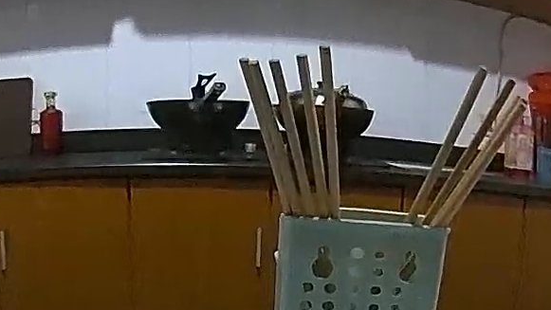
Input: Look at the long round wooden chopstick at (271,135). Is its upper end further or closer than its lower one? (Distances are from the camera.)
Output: Closer
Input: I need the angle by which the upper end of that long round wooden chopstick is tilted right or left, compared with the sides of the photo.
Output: Left by 17°
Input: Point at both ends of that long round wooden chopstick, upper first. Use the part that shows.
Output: (246,57) and (293,214)
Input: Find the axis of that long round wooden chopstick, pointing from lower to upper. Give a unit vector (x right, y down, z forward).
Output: (-0.25, -0.89, -0.38)
